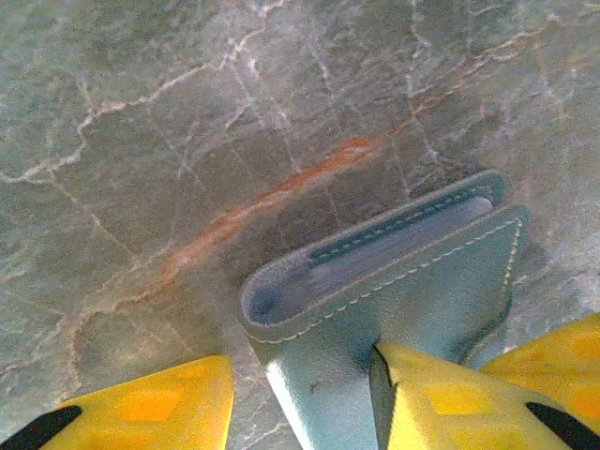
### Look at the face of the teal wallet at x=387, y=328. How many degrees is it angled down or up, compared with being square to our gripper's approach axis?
Down by 6°.

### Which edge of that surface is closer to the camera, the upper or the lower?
The upper edge.

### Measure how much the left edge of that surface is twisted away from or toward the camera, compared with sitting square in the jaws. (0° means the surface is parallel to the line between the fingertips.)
Toward the camera by 22°.

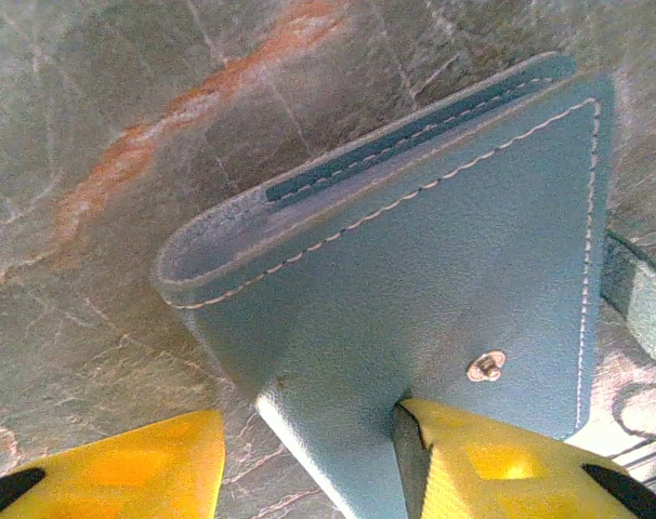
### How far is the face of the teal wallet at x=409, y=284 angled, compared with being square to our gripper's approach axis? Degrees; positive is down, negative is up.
8

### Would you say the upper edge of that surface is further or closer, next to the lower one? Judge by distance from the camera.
Closer.

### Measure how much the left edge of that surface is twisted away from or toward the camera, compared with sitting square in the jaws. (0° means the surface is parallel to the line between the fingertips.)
Toward the camera by 17°.

